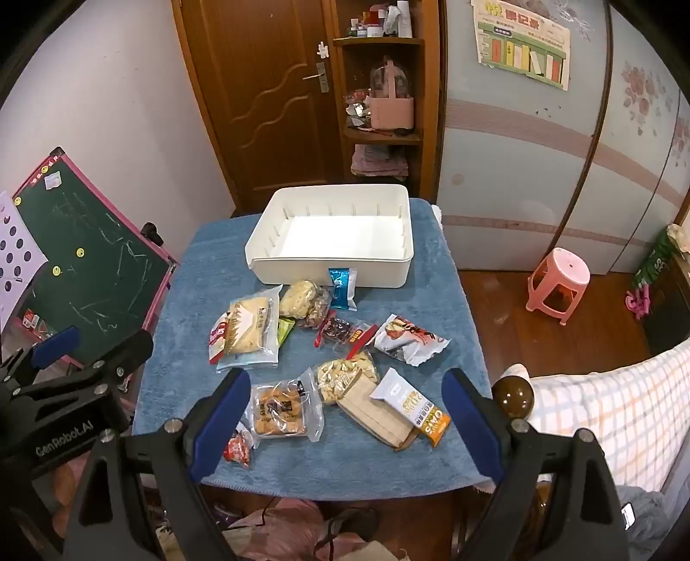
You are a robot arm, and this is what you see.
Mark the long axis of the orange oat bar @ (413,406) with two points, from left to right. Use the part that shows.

(381,378) and (446,433)

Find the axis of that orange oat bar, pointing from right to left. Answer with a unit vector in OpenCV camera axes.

[-0.74, -0.63, 0.24]

